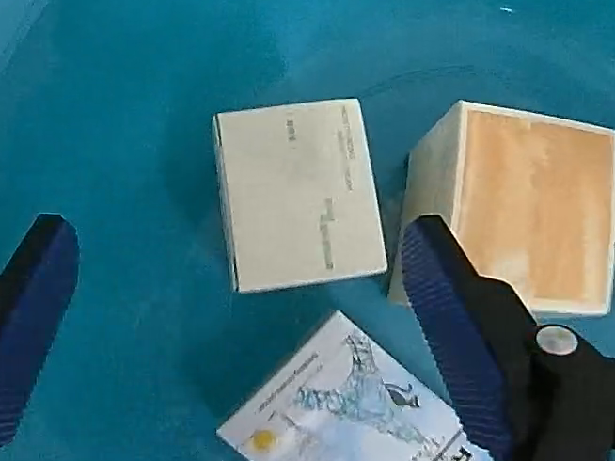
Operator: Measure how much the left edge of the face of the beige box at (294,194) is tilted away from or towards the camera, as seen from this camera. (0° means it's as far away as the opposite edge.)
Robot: towards by 6 degrees
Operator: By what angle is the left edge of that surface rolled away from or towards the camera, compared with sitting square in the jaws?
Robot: 0 degrees
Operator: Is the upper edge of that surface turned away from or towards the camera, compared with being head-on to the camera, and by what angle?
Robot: away by 8 degrees
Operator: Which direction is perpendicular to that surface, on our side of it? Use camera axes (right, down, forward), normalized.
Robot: x=0.13, y=-0.07, z=-0.99
